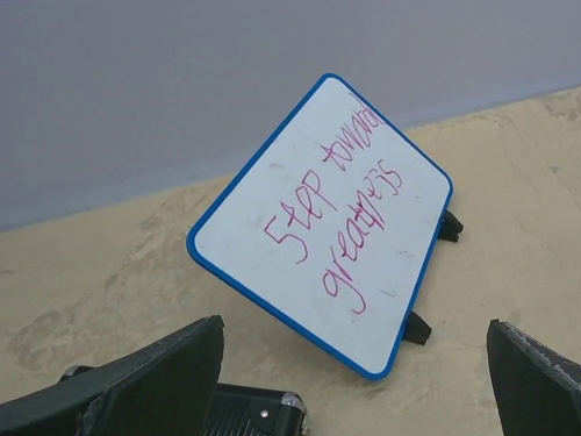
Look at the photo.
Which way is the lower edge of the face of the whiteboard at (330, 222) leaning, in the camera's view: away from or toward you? toward me
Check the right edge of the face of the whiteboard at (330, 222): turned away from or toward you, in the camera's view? away from me
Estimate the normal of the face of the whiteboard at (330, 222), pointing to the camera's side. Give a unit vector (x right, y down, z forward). x=0.43, y=-0.43, z=-0.79
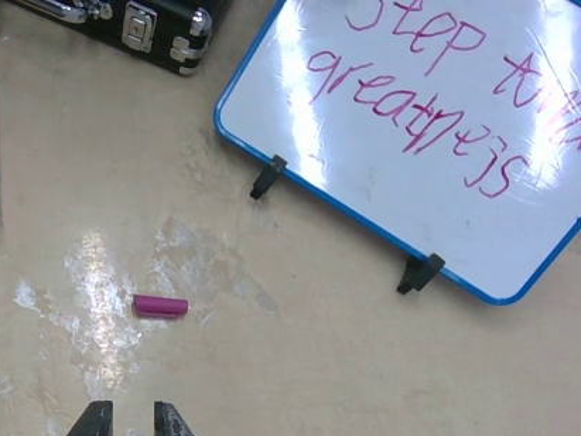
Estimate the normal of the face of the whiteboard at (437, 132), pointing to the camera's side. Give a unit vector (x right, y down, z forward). x=0.05, y=-0.03, z=-1.00
